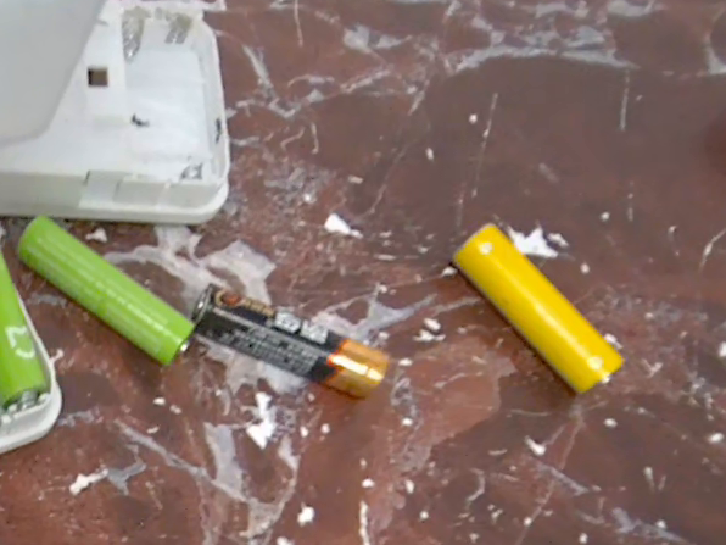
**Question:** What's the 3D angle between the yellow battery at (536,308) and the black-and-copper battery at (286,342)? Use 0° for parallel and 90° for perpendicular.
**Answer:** 34 degrees

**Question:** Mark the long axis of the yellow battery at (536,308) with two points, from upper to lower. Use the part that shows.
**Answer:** (472,237) and (602,381)

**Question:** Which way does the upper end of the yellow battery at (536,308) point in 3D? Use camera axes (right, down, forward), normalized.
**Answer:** x=-0.65, y=-0.73, z=0.19

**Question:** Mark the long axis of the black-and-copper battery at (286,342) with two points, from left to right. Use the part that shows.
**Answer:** (195,306) and (383,380)

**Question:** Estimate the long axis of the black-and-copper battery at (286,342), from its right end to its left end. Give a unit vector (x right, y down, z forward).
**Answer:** x=-0.89, y=-0.40, z=-0.23

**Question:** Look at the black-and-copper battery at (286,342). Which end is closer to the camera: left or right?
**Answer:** left

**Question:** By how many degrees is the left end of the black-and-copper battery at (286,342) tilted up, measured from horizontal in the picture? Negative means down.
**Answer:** 22

